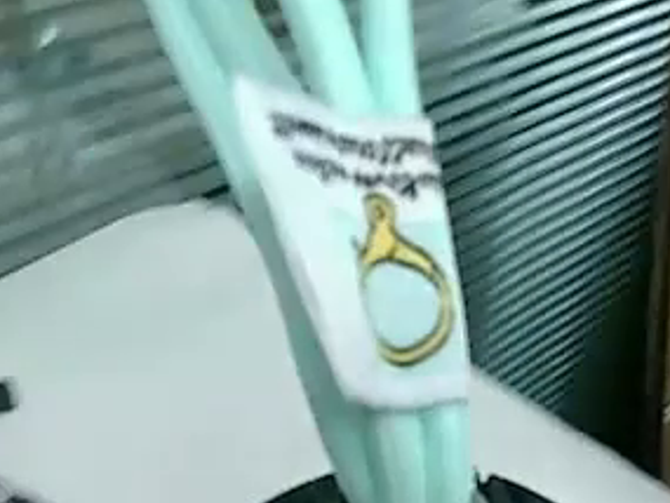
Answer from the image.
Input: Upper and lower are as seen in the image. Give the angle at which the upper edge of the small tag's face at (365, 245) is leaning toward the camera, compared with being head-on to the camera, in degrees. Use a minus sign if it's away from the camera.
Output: -6
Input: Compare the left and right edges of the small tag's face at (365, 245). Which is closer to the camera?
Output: Left.
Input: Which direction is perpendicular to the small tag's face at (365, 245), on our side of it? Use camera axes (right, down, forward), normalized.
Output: [0.39, -0.08, -0.92]
